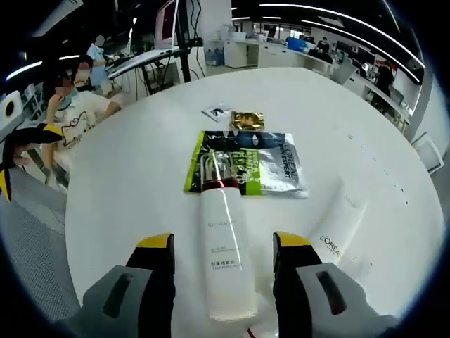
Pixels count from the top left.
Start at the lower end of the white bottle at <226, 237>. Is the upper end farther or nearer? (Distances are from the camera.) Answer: Farther.
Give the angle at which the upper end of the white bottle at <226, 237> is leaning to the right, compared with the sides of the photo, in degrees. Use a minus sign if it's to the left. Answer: -7
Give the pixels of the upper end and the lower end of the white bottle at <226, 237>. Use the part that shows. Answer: <216, 151> and <237, 319>
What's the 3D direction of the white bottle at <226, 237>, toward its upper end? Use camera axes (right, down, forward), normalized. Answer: x=-0.12, y=-0.77, z=0.63
